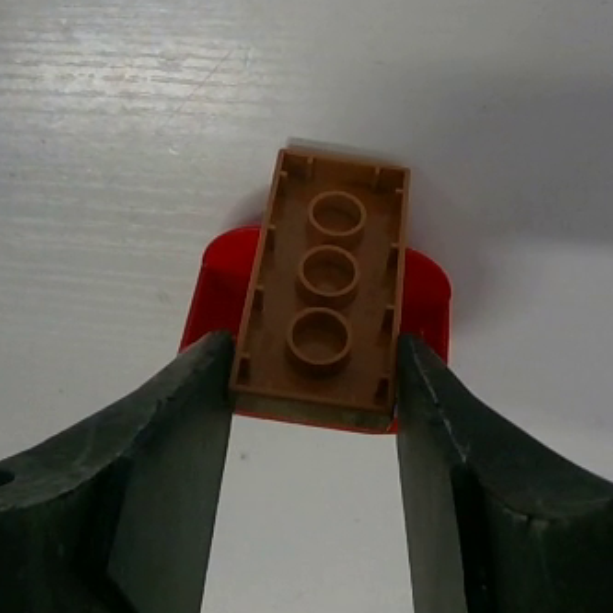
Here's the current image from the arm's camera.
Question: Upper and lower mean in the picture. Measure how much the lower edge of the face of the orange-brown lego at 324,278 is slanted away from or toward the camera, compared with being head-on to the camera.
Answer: toward the camera by 31 deg

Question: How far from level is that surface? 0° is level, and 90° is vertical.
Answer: 64 deg

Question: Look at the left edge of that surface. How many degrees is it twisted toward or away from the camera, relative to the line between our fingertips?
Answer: toward the camera by 6 deg

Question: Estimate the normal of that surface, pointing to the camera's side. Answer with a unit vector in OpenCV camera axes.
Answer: x=0.05, y=-0.48, z=-0.88

